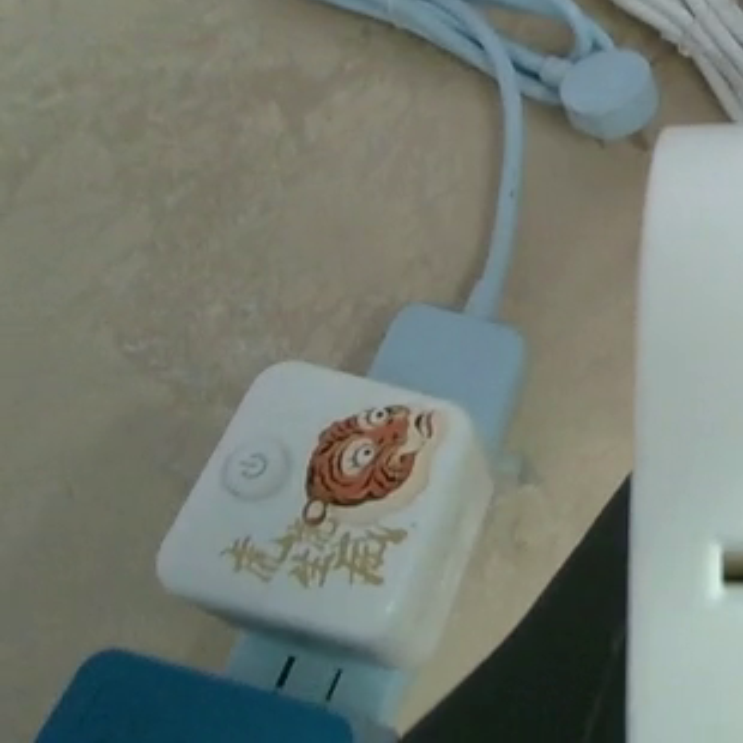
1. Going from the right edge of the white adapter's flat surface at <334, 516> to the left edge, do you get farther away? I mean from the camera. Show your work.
Normal (right, down, forward): [-0.20, -0.38, -0.90]
Result: yes
